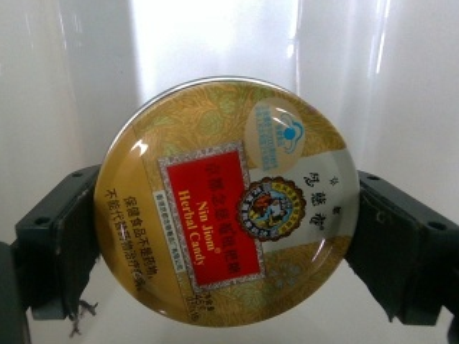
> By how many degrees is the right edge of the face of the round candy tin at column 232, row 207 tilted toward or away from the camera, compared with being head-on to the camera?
Away from the camera by 10°
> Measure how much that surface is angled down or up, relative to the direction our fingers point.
Up by 3°
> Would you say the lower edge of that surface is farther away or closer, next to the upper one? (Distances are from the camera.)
Farther away
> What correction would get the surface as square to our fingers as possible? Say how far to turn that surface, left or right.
Turn it left by 1°
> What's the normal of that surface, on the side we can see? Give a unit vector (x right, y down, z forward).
(0.15, 0.25, -0.96)
